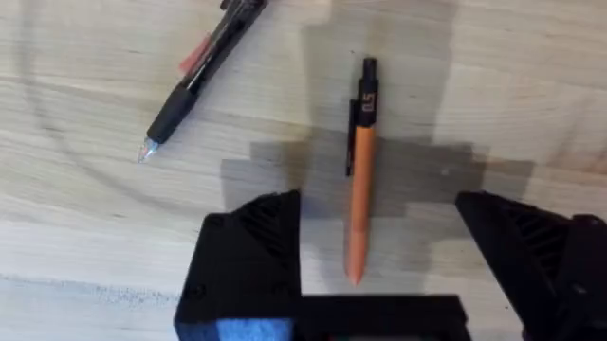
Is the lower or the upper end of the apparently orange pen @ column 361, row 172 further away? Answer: The lower end
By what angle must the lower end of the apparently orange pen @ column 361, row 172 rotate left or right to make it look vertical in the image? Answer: Turn it 3 degrees right
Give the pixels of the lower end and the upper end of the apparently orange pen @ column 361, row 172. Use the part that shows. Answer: column 356, row 284 and column 366, row 58
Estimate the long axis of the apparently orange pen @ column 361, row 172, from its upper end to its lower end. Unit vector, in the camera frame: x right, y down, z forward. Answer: (0.04, 0.88, 0.47)
